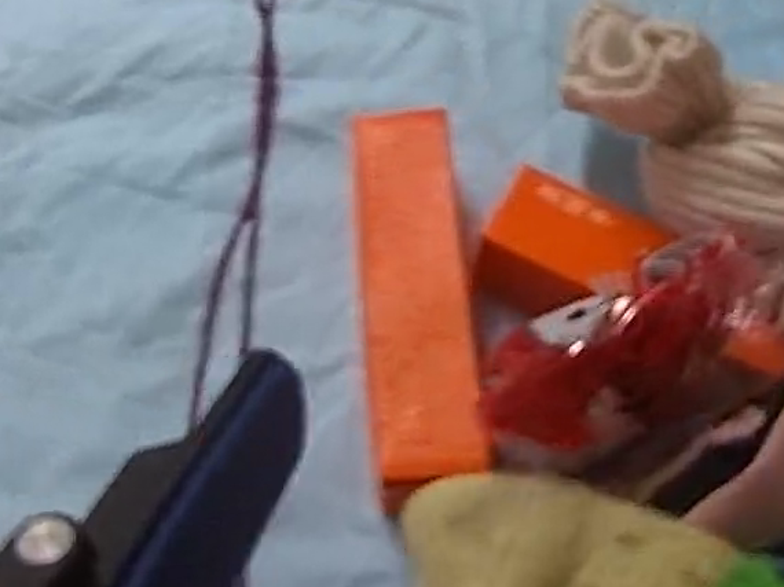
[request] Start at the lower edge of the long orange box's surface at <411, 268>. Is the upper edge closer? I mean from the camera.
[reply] no
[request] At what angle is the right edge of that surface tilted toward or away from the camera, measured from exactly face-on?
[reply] toward the camera by 4°
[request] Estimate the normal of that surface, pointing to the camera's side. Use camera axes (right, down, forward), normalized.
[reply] x=-0.08, y=-0.45, z=-0.89
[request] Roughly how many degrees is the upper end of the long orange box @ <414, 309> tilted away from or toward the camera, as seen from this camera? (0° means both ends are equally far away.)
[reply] away from the camera by 28°
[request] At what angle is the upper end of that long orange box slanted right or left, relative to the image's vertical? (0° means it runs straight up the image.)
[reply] left by 7°
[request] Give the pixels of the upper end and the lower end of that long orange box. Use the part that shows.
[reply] <393, 112> and <442, 504>
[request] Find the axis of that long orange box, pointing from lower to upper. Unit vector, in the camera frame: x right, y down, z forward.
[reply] x=-0.09, y=-0.88, z=0.46
